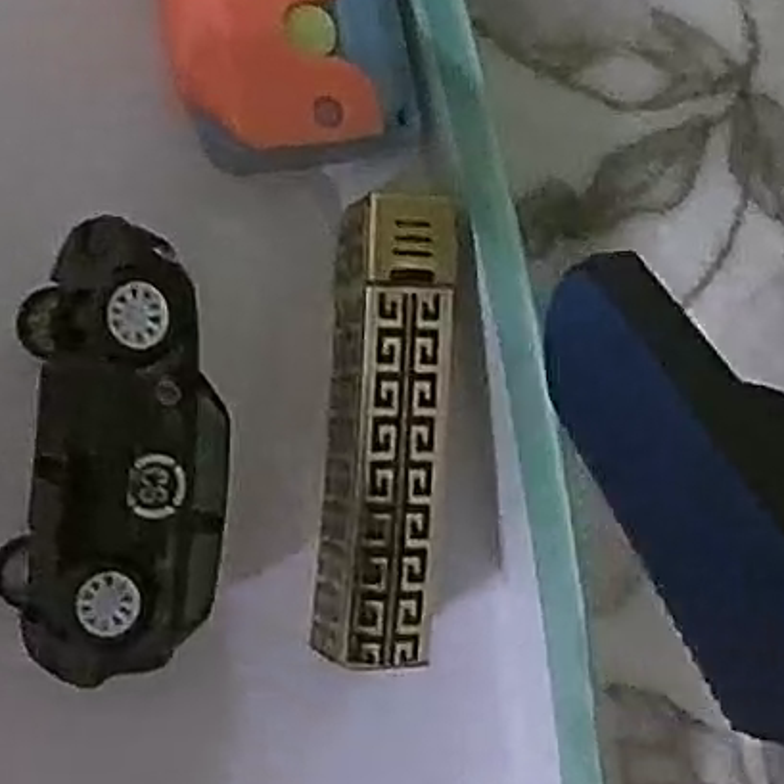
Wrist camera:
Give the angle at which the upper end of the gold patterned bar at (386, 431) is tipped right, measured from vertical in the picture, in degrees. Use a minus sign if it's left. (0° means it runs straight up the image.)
5

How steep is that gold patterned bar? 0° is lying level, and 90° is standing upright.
1 degree

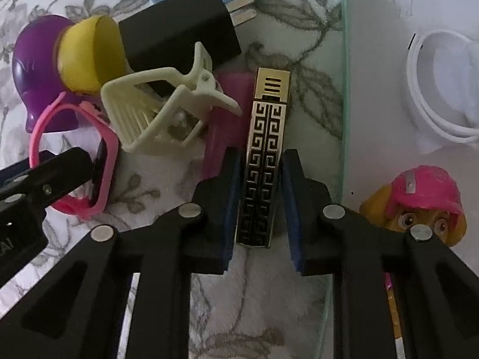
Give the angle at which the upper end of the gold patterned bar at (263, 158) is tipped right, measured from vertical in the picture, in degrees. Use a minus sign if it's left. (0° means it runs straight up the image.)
7

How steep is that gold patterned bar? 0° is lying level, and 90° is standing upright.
5 degrees

